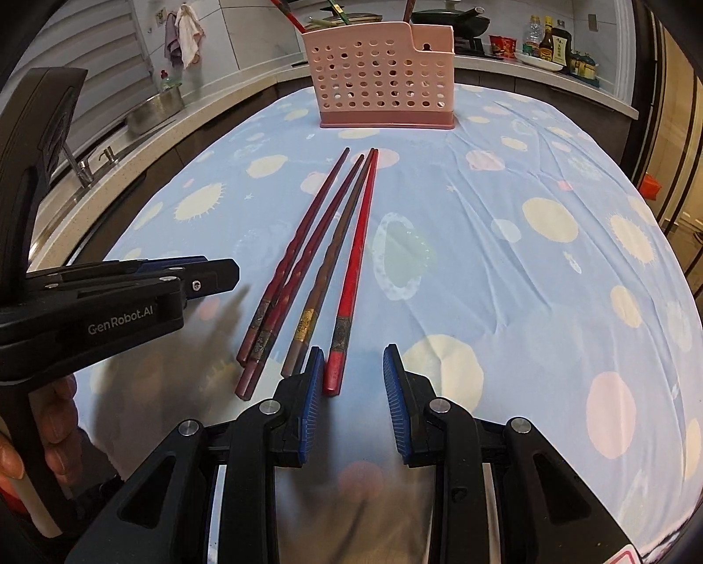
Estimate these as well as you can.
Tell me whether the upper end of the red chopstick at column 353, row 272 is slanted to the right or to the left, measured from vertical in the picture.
to the right
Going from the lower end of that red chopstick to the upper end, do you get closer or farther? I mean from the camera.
farther
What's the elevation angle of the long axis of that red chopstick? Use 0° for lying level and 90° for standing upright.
0 deg
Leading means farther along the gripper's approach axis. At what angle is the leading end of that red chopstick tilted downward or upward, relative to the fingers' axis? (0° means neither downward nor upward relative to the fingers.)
upward by 39 deg
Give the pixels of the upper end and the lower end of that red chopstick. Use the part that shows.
column 376, row 149 and column 329, row 396
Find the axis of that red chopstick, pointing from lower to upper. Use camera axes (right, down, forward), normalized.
(0.15, -0.78, 0.60)
